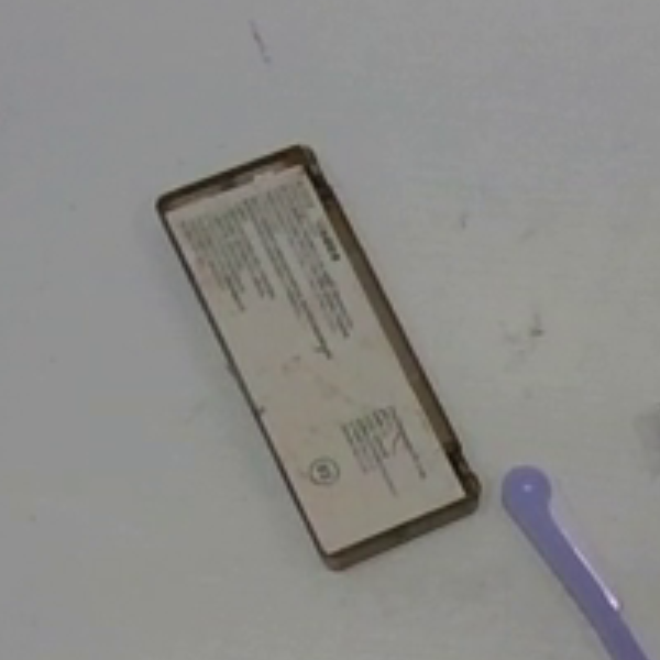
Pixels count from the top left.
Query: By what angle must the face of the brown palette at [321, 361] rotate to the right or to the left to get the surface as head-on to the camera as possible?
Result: Turn it 8° right
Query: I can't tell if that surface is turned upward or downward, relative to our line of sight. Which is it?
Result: Up
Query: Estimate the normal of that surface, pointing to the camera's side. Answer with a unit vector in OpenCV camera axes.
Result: [-0.11, -0.46, -0.88]
